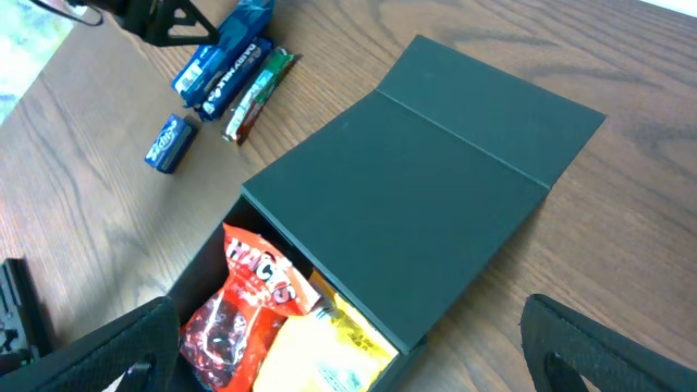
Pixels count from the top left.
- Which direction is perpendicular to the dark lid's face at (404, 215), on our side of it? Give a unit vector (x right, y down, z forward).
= x=-0.05, y=-0.59, z=-0.81
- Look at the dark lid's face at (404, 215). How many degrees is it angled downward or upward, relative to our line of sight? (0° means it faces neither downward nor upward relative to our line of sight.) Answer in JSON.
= {"direction": "up", "degrees": 33}
